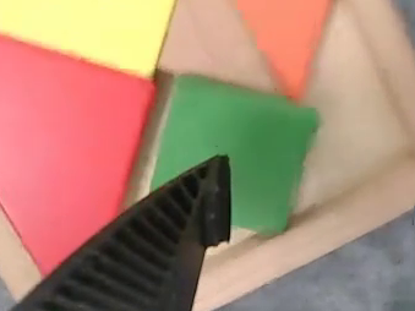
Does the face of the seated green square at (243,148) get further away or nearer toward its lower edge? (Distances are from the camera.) Further away
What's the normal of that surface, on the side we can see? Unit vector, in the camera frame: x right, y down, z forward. [-0.04, 0.29, -0.96]
